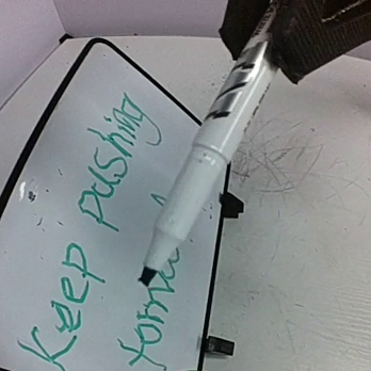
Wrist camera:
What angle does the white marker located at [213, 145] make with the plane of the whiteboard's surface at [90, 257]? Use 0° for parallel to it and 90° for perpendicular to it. 33°
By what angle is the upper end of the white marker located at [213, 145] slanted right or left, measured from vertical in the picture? right by 26°
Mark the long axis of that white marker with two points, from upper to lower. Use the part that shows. [283, 7] and [145, 284]
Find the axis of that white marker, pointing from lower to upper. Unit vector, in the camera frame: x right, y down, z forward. (0.44, -0.90, 0.06)
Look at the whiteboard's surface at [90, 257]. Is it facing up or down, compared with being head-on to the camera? up
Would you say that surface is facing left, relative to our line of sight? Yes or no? no
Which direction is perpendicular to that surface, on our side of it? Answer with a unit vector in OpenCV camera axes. (0.72, -0.30, -0.62)
